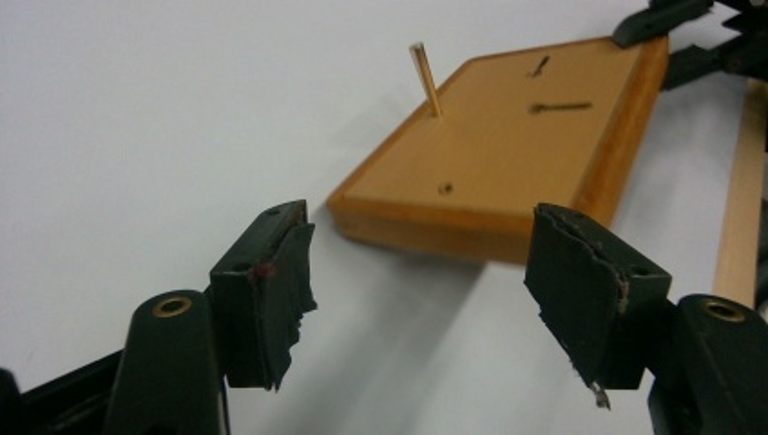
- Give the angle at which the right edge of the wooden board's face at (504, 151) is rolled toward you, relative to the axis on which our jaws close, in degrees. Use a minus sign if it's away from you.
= 19
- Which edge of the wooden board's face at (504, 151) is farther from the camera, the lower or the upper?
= the upper edge
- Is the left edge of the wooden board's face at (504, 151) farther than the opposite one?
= yes
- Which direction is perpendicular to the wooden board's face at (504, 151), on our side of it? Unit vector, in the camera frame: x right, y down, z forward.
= (-0.33, -0.75, -0.57)
